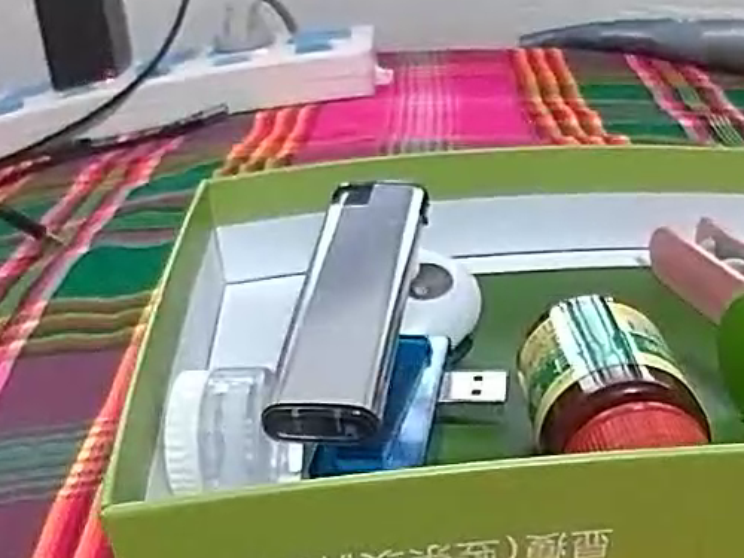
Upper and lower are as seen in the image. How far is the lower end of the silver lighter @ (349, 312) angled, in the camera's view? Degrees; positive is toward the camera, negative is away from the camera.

49

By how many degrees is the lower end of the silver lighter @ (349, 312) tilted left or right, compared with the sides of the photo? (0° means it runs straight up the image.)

11 degrees left

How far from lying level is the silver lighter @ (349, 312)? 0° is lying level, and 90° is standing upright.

13 degrees

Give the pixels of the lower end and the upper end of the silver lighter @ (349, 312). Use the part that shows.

(324, 449) and (379, 176)

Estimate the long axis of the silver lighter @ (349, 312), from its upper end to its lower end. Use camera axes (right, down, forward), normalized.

x=-0.11, y=0.64, z=-0.76

